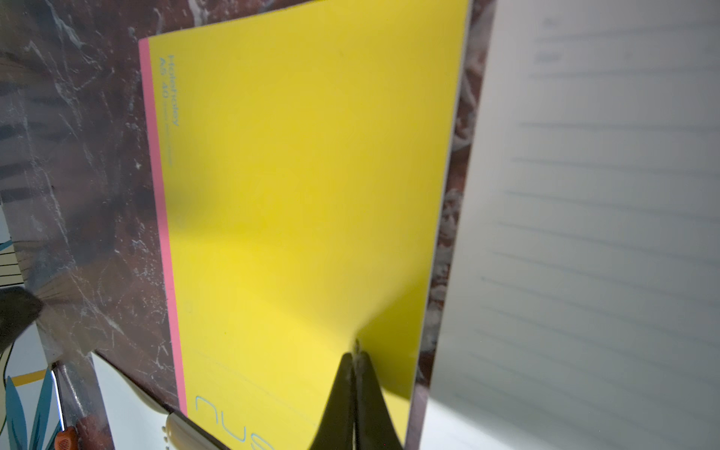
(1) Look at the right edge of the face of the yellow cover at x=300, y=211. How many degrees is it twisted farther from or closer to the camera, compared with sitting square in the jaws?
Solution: 27 degrees closer.
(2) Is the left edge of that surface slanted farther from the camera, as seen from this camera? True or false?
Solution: True.
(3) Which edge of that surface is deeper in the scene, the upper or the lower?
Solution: Lower.
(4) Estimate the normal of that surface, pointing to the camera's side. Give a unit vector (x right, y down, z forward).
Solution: x=-0.44, y=0.21, z=-0.87
